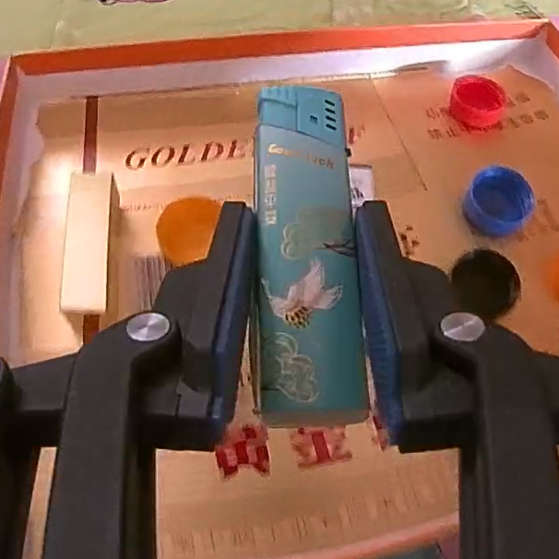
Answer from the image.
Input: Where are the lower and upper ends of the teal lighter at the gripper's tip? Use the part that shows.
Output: column 316, row 425 and column 298, row 85
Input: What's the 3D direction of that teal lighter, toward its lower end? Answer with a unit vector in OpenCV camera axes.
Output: x=0.02, y=0.94, z=-0.35
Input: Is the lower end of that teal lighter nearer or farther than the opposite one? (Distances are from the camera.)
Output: nearer
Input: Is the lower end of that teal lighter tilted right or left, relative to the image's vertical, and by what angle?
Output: 3° right
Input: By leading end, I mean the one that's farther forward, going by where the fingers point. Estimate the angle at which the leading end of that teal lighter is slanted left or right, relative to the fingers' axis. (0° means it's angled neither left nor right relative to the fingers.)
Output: 3° left
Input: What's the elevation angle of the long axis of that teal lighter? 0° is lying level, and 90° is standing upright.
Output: 7°
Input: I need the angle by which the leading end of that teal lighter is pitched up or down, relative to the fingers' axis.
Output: 33° up
